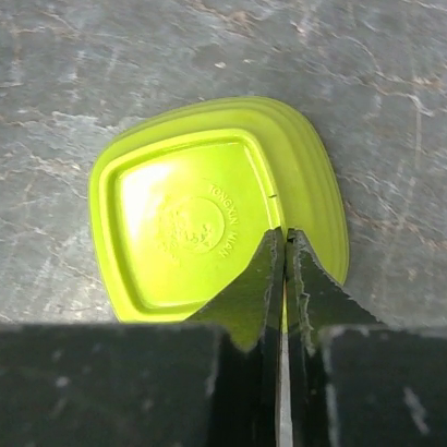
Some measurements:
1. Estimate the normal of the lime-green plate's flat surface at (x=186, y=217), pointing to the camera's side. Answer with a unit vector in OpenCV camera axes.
[-0.24, 0.02, -0.97]
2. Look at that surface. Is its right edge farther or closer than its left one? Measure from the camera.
Closer.
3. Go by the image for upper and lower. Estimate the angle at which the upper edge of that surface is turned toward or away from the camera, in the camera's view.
0°.
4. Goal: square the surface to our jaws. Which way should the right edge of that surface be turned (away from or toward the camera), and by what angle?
Turn it 5° away from the camera.
